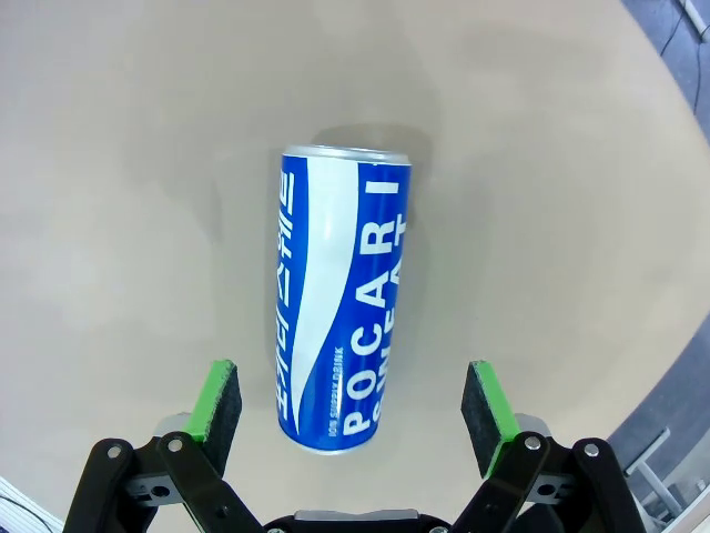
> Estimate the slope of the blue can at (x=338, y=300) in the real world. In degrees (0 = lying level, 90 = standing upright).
3°.
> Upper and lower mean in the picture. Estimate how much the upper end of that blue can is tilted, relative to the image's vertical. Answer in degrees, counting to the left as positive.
-3
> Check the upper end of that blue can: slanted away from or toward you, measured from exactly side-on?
Toward.
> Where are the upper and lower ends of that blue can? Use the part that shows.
(x=346, y=147) and (x=332, y=453)
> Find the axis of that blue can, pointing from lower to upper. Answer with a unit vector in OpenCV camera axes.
[0.06, -0.96, -0.26]
